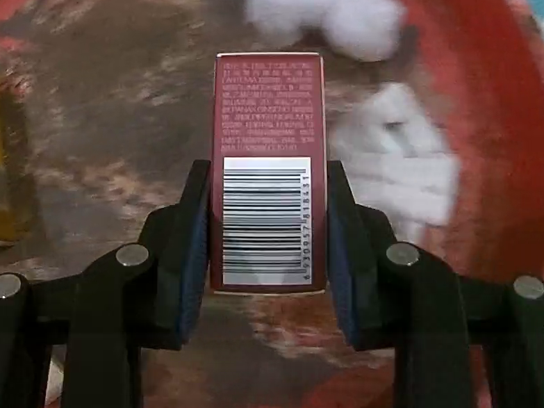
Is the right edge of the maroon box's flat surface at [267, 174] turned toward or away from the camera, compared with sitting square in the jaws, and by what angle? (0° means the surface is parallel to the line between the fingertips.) 0°.
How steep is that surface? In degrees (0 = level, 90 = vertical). 2°.
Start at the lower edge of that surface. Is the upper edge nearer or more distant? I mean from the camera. More distant.
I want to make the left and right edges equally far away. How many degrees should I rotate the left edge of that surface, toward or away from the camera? 0°.
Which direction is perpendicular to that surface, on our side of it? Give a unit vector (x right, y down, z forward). [0.02, -0.09, -1.00]
